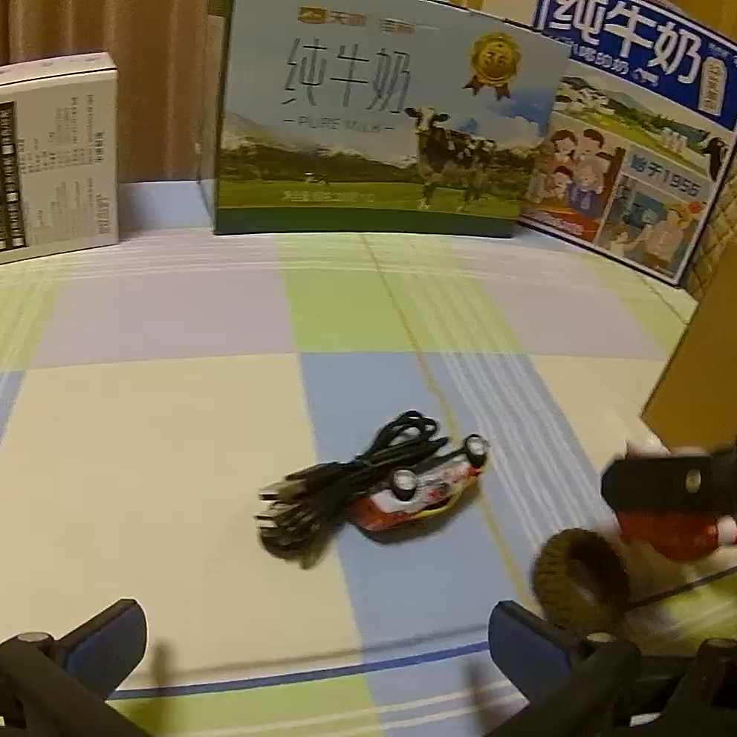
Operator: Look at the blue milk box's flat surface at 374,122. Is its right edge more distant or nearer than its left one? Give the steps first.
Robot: Normal (right, down, forward): (0.37, 0.61, -0.71)
Result: More distant.
